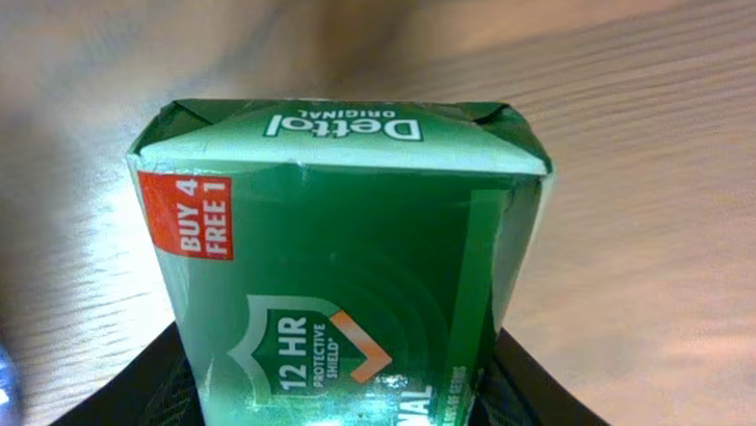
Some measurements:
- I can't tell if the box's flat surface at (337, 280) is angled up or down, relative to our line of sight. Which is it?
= down
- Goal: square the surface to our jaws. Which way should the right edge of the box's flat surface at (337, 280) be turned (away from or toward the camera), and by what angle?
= turn it 1° toward the camera
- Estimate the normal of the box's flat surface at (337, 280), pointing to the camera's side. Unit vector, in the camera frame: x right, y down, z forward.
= [0.08, 0.47, -0.88]
